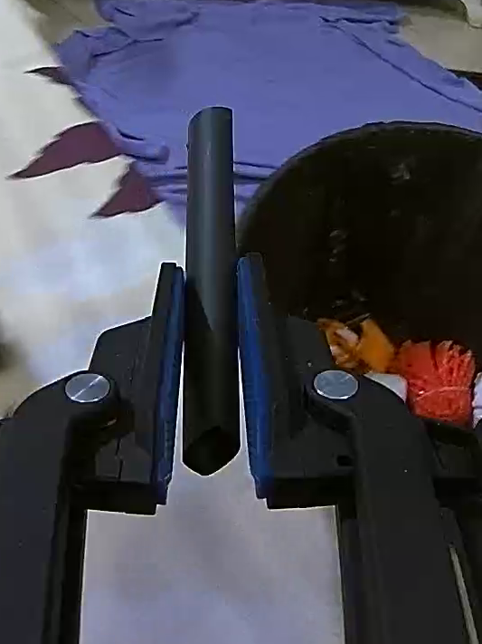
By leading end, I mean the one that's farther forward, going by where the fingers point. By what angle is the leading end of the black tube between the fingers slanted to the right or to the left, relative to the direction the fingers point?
0°

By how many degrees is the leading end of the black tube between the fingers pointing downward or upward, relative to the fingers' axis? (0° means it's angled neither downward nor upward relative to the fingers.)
up by 33°

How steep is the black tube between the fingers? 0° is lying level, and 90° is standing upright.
7°

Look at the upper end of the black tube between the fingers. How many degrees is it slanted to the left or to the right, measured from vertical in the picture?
0°

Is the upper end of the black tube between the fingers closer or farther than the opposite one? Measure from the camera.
farther

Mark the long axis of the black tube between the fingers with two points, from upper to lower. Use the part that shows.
column 209, row 107 and column 211, row 474

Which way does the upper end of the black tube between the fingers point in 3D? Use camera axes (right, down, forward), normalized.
x=-0.03, y=-0.92, z=0.39

